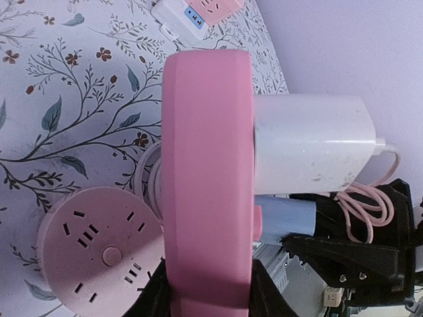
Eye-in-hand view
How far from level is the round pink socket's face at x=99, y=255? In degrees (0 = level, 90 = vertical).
2°.

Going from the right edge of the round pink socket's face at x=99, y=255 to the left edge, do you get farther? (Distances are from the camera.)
No.

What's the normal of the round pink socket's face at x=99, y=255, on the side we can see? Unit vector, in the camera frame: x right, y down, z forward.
x=0.76, y=-0.16, z=-0.63

